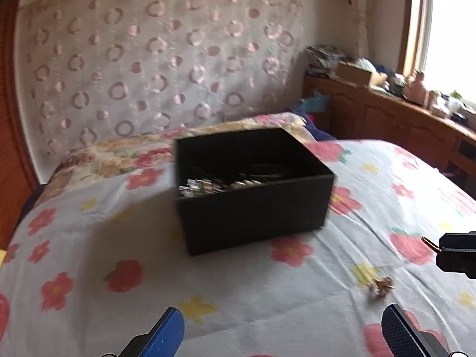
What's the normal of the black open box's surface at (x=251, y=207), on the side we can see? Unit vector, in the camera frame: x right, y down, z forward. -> [0.24, 0.48, -0.84]
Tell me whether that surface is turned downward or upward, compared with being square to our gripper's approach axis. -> Downward.
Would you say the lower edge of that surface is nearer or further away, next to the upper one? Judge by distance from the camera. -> Further away.
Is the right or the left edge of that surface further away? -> The right edge.
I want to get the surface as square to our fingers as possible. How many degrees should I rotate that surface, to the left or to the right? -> Turn it 25° to the left.
